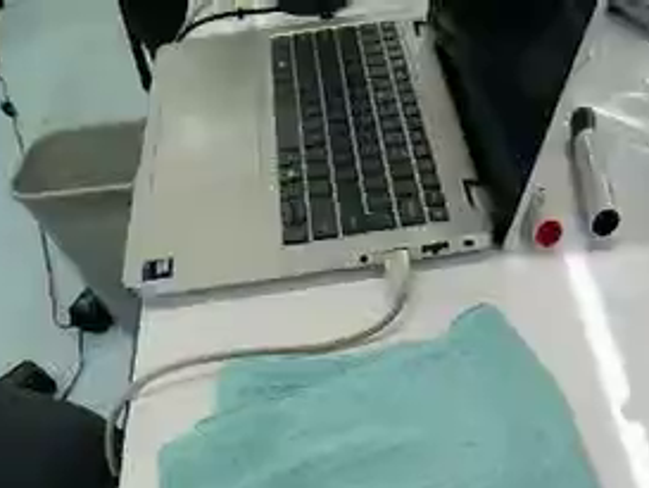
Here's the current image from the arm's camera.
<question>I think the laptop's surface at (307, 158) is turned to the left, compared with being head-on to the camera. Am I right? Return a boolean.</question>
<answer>true</answer>
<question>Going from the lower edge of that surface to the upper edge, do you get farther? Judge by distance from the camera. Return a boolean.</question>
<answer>true</answer>
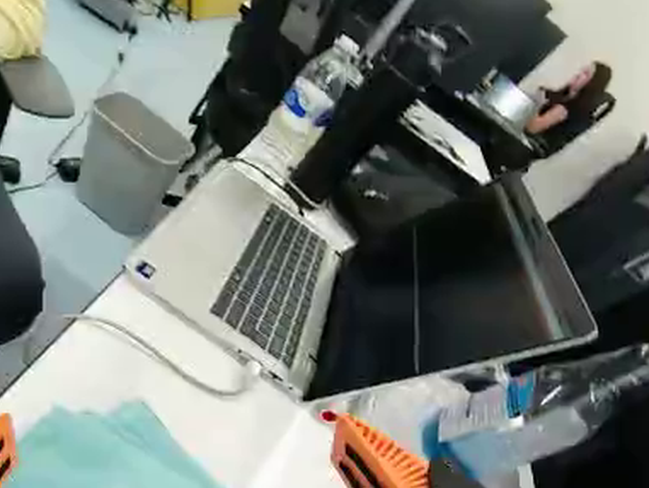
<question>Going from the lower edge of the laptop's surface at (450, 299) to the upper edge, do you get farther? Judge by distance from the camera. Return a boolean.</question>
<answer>true</answer>
